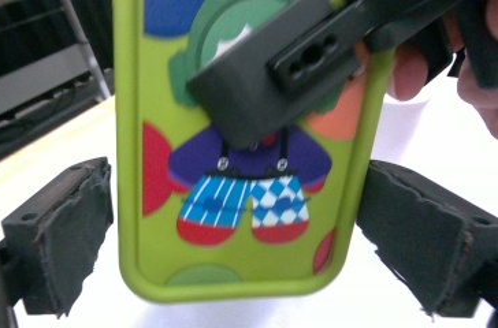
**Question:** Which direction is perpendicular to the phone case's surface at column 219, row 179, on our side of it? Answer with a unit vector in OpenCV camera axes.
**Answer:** (0.25, 0.29, -0.92)

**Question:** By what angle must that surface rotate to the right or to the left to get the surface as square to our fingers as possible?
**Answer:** Turn it 7 degrees left.

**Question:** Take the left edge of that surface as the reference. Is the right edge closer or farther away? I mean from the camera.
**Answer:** Farther away.

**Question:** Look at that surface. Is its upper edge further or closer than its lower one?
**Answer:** Closer.

